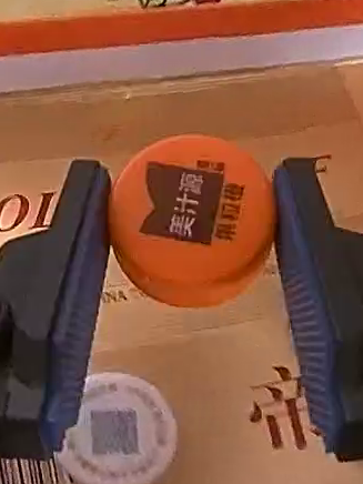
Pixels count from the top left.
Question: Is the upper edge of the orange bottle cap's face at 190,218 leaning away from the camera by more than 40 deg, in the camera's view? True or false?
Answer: False.

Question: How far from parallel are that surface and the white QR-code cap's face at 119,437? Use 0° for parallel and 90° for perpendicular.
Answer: 4 deg.

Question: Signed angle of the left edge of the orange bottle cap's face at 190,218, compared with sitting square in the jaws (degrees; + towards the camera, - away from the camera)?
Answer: 4

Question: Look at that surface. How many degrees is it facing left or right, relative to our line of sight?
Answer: 5 deg right.

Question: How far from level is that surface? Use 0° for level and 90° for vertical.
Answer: 8 deg.

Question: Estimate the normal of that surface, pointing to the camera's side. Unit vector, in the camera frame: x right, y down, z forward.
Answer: [0.07, -0.27, -0.96]

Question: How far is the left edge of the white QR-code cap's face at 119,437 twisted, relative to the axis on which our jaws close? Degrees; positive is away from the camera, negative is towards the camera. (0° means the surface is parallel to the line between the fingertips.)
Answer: -8

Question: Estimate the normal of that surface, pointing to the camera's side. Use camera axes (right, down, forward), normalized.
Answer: [0.14, -0.25, -0.96]

